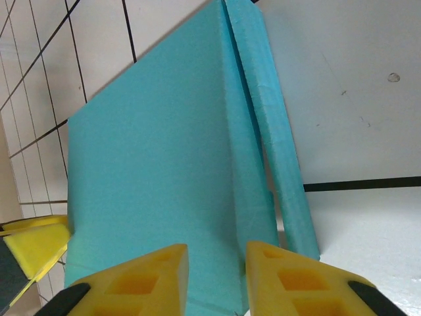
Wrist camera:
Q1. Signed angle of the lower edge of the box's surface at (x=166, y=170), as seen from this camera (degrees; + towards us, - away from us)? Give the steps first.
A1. Normal (right, down, forward): (-0.70, -0.08, -0.71)
Result: 5

